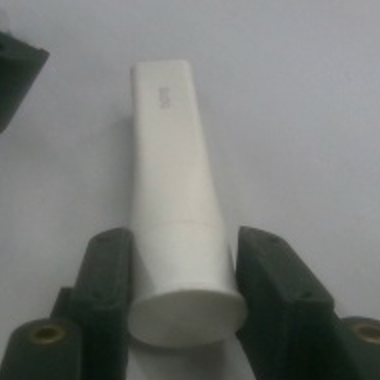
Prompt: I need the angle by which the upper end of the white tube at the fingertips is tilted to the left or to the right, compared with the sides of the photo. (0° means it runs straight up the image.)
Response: 6° left.

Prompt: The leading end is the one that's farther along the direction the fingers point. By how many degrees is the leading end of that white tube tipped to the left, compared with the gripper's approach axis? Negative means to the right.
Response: 3

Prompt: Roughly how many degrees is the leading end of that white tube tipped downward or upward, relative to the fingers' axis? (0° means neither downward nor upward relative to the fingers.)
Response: 36° up.

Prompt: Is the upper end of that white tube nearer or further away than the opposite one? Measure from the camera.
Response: Further away.

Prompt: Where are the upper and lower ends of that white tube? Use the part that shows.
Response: x=157, y=60 and x=190, y=346

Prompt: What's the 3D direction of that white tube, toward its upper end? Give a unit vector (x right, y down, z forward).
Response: x=-0.11, y=-0.74, z=0.66

